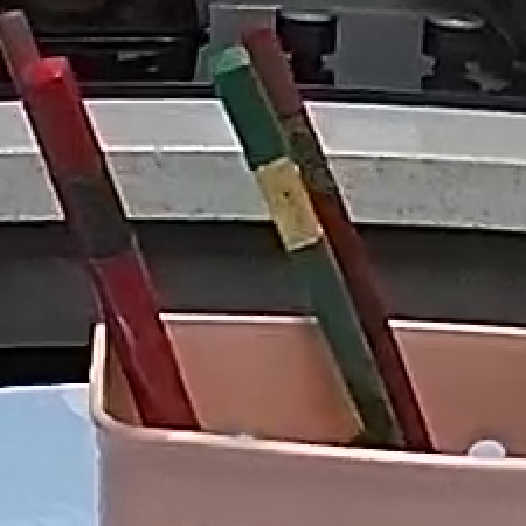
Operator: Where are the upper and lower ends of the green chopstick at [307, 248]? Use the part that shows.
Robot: [222, 48] and [388, 450]
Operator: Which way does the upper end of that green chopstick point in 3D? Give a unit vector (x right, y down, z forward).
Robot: x=-0.31, y=-0.72, z=-0.62
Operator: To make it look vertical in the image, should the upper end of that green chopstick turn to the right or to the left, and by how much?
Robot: turn it right by 22 degrees
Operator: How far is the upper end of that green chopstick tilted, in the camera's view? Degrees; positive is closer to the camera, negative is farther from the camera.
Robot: 39
